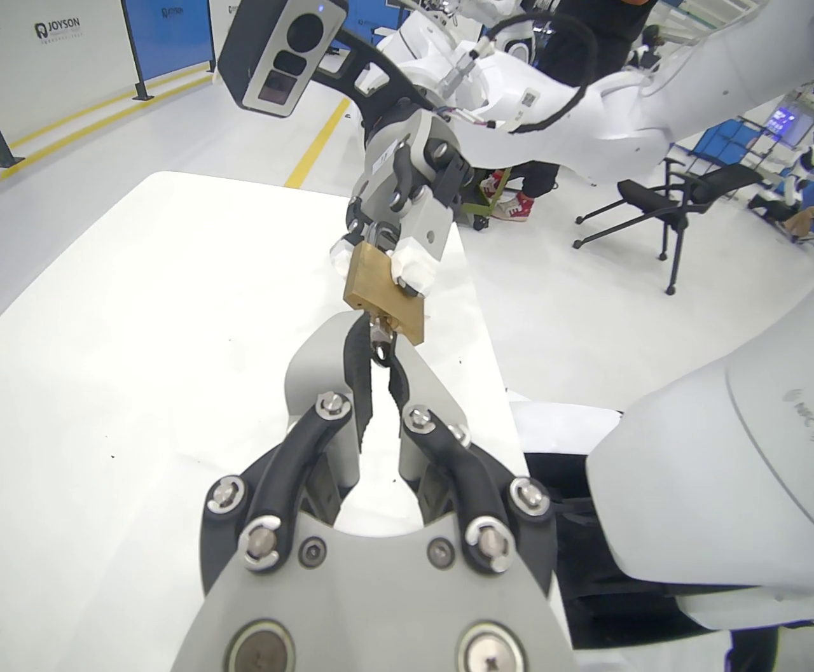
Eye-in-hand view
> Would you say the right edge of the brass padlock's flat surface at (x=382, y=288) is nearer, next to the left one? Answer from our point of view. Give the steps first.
Normal (right, down, forward): [0.61, -0.31, -0.73]
Result: No.
